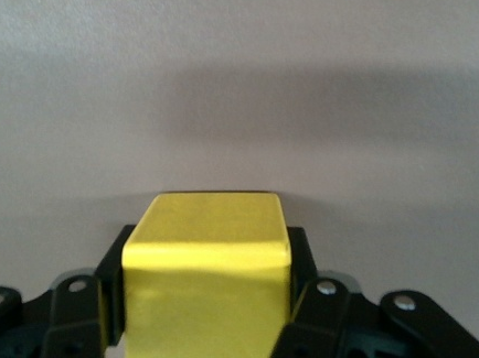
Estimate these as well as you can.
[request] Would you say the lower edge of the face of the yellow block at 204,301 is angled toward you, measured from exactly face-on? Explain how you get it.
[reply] Normal (right, down, forward): [-0.03, 0.29, -0.96]
Result: no
